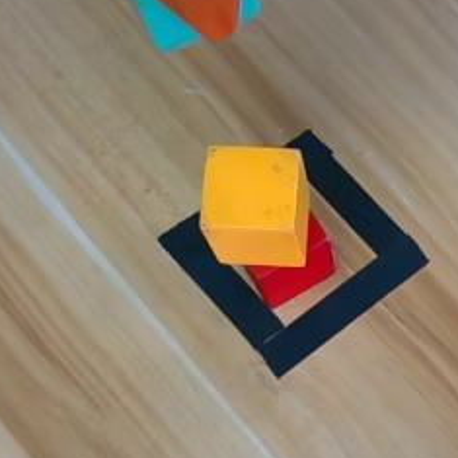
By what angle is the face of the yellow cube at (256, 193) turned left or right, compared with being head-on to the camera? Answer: left by 11 degrees
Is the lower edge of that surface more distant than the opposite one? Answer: nope
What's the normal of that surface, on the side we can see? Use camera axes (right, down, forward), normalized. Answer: (-0.20, -0.42, -0.88)
